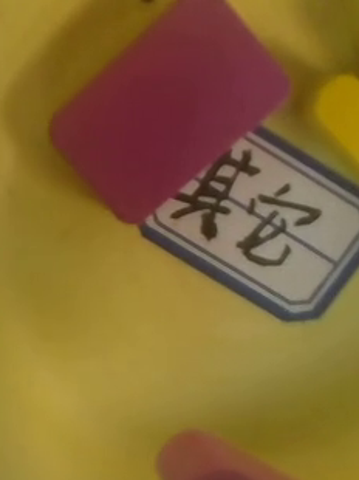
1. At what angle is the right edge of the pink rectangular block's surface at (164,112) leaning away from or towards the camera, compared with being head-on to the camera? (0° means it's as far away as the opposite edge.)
5 degrees away
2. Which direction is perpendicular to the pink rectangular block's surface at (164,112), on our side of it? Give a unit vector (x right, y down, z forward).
(0.10, 0.11, -0.99)
